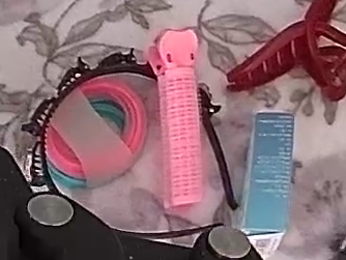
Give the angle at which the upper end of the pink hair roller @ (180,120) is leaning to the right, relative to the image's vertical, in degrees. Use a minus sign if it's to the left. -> -5
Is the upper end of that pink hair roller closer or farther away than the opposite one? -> Farther away.
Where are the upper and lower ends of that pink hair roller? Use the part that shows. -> (169,29) and (186,212)
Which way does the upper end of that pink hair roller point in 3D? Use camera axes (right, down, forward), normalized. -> x=-0.13, y=-0.97, z=0.18
